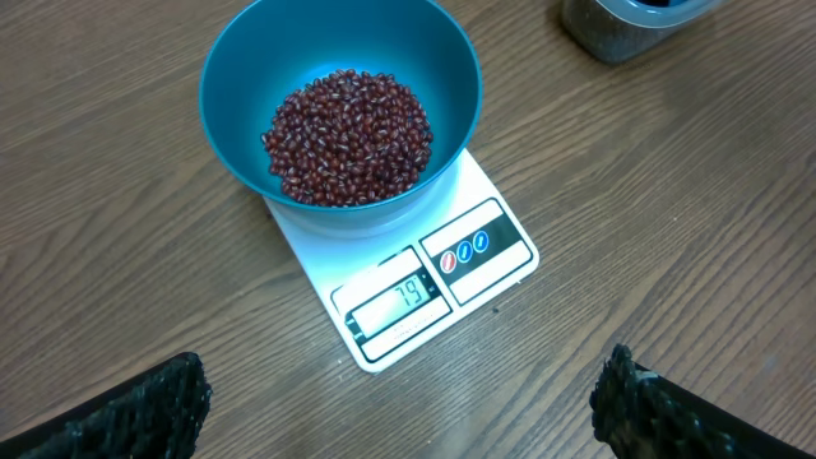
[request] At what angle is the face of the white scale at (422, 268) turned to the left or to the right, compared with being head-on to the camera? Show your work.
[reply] Normal (right, down, forward): (0.06, -0.25, -0.96)
Result: Right by 6 degrees.
